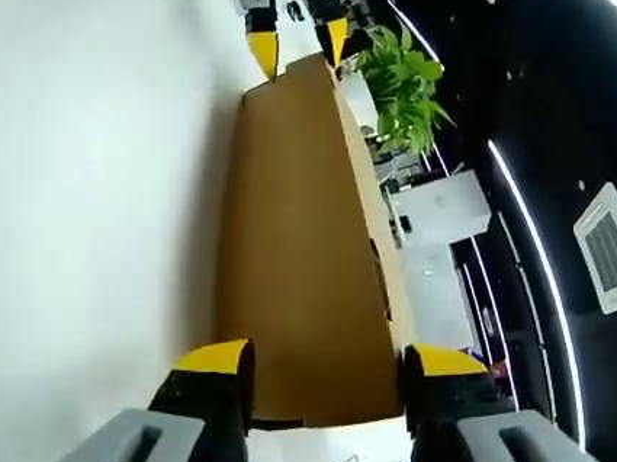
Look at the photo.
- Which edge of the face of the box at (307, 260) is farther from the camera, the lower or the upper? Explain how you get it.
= Normal (right, down, forward): [-0.49, -0.45, -0.75]
Result: The upper edge.
